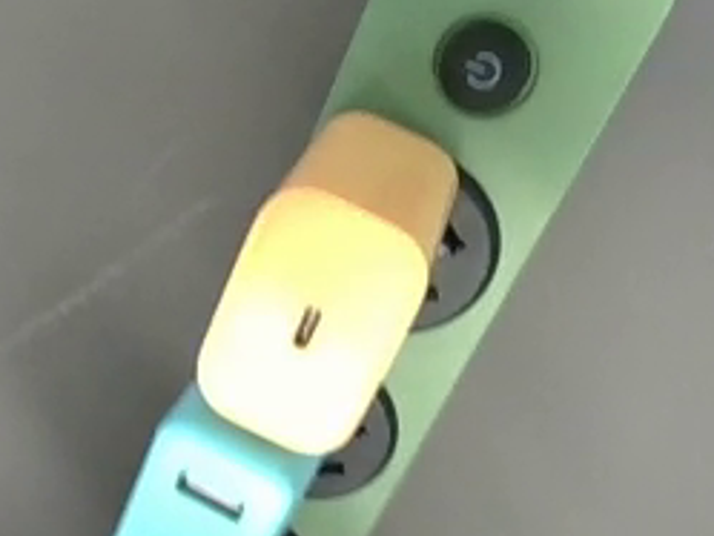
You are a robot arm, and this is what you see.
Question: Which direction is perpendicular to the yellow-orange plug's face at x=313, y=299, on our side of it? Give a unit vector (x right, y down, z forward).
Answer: [-0.19, 0.37, -0.91]

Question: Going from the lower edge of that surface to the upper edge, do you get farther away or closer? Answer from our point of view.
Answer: Closer.

